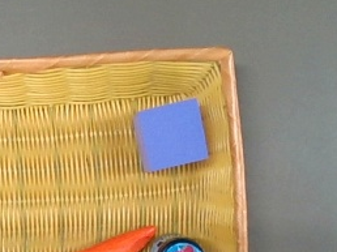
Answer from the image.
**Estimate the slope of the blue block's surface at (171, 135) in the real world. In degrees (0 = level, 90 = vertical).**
1°

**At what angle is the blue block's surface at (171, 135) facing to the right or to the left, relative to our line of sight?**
7° to the right

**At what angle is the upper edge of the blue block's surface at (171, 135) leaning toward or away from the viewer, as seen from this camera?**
5° away from the viewer

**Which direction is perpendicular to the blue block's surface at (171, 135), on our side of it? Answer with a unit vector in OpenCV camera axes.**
[0.11, -0.10, -0.99]

